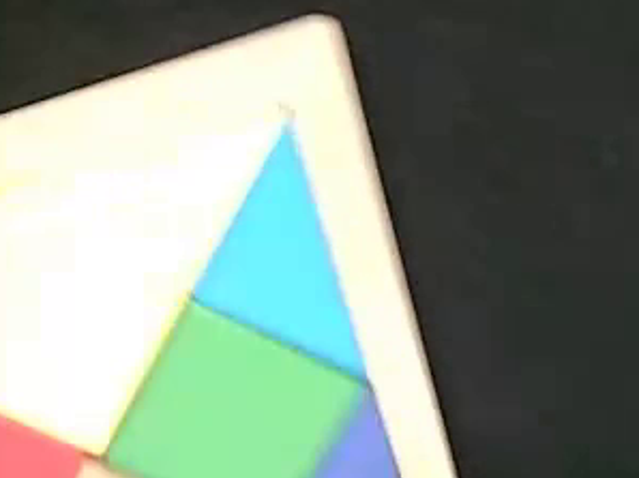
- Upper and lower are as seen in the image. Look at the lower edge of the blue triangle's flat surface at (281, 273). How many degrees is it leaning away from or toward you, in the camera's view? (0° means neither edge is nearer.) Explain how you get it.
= Normal (right, down, forward): (0.15, 0.25, -0.95)
Result: away by 17 degrees
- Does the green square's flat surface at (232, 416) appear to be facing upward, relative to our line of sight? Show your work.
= Normal (right, down, forward): (0.15, 0.27, -0.95)
Result: nope
